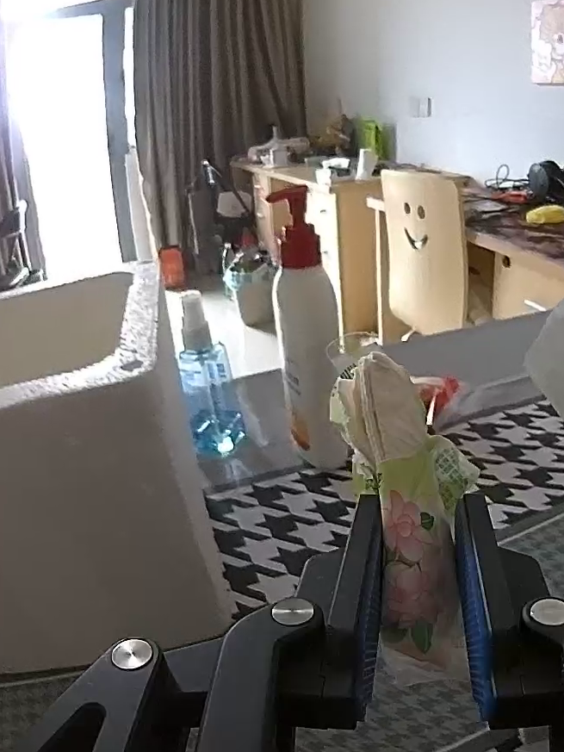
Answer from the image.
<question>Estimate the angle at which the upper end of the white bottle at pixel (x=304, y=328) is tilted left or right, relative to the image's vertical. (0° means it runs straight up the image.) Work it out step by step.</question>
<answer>Ends: upper (x=299, y=185); lower (x=314, y=471)
Result: Left by 3 degrees</answer>
